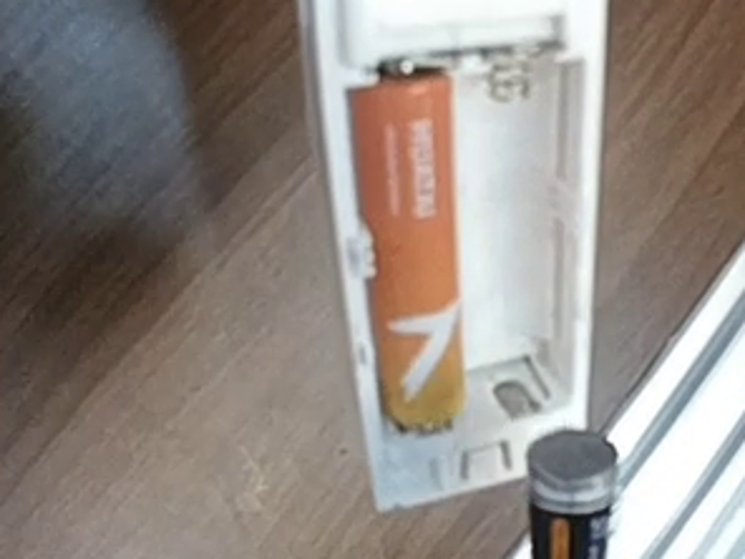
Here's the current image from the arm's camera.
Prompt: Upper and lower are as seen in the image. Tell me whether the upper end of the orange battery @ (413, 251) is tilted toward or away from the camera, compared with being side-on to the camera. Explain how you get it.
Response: Ends: upper (402, 75); lower (427, 428)
Axis, lower to upper (right, down, forward): [-0.08, -0.85, -0.53]
Result: toward the camera

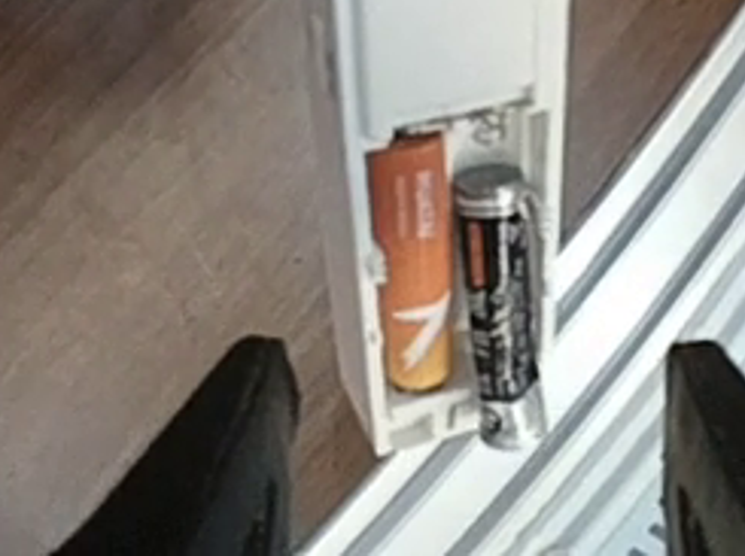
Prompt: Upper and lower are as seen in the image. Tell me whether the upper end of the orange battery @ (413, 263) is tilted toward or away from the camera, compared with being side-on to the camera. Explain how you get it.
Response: Ends: upper (409, 135); lower (417, 390)
Axis, lower to upper (right, down, forward): [-0.04, -0.76, -0.65]
Result: toward the camera

